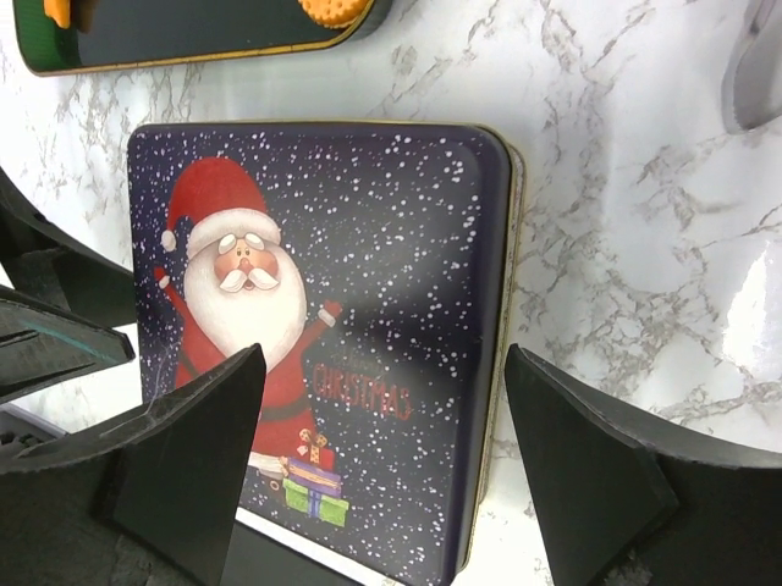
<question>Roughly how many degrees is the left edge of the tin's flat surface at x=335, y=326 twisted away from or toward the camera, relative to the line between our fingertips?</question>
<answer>27 deg away</answer>
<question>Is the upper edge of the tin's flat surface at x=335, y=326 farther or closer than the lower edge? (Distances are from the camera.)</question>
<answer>closer</answer>
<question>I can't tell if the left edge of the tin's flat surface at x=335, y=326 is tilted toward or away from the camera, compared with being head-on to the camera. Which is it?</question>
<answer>away</answer>
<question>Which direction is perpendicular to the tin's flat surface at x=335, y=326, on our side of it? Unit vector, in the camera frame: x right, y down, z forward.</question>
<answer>[-0.45, 0.17, -0.88]</answer>
